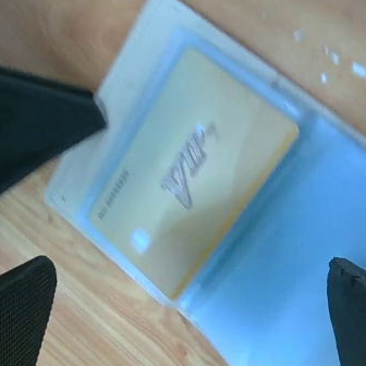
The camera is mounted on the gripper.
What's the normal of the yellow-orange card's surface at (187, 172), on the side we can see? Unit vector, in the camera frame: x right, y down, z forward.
[-0.47, 0.05, -0.88]
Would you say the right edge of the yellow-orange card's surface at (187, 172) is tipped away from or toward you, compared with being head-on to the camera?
toward
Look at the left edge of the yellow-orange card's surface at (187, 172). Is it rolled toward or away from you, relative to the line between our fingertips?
away
